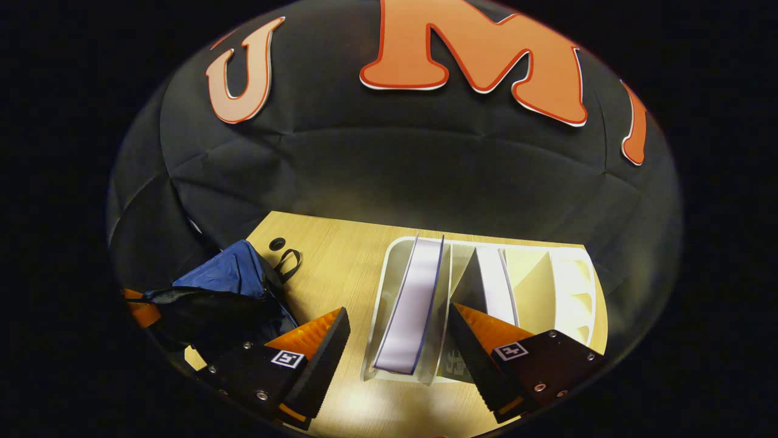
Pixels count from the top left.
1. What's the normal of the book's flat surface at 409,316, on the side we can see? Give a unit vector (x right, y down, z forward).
(-0.06, -0.75, -0.65)
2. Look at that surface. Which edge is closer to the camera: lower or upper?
the lower edge
